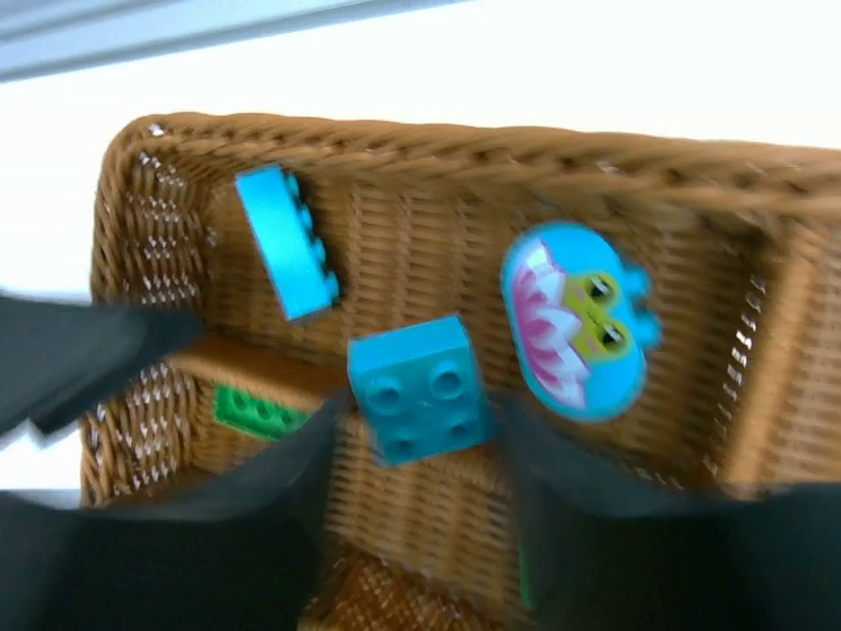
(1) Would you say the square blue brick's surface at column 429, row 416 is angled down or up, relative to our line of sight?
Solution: Down.
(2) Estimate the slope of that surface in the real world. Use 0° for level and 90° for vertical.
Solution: 35 degrees.
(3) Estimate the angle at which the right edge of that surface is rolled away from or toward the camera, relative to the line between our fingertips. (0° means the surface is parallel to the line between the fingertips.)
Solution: 4 degrees away.
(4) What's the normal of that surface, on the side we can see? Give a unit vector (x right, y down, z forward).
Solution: (0.07, 0.30, -0.95)
